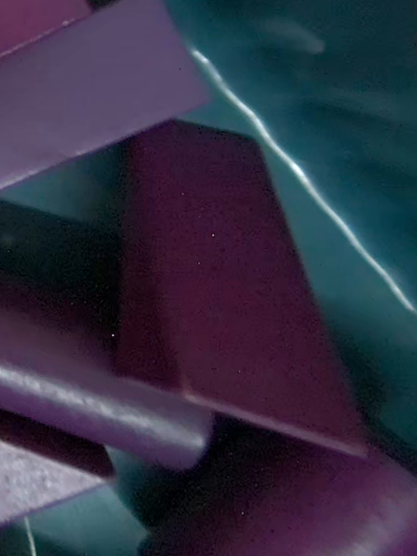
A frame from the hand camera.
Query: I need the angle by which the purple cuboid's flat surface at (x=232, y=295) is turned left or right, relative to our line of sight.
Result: 31 deg right
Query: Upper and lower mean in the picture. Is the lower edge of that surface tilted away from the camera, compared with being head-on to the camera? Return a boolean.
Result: false
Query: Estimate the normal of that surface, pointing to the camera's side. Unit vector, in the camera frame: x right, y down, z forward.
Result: [0.46, -0.37, -0.81]
